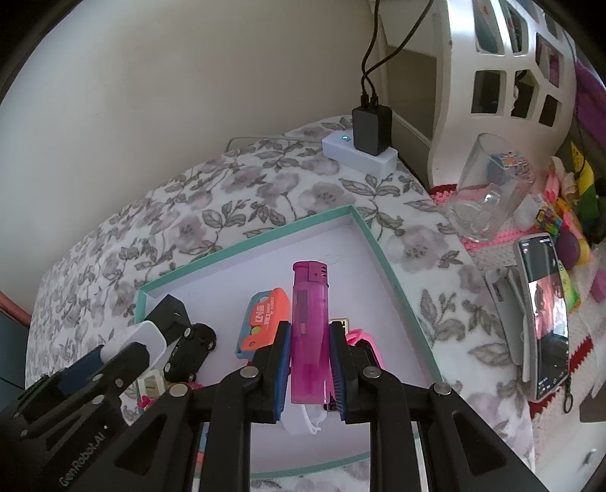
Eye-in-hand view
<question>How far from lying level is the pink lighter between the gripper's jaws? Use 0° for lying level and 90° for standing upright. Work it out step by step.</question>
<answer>Ends: lower <308, 404>; upper <312, 261>
Axis, upper to lower (right, down, forward): x=-0.04, y=0.86, z=-0.51
Up: x=-0.20, y=-0.57, z=-0.79
Result: 4°</answer>
